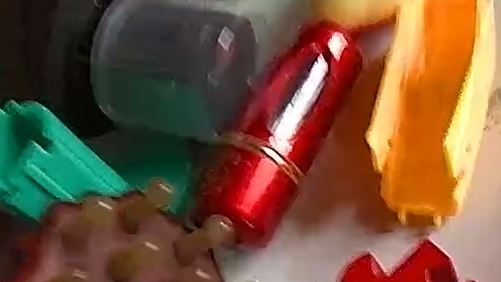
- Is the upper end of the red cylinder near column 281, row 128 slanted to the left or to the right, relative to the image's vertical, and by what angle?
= 31 deg to the right.
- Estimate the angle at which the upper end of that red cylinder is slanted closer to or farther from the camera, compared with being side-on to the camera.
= 24 deg farther from the camera.
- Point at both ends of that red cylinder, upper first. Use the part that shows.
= column 345, row 25 and column 221, row 233
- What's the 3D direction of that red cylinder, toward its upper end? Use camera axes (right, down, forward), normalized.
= (0.49, -0.80, 0.36)
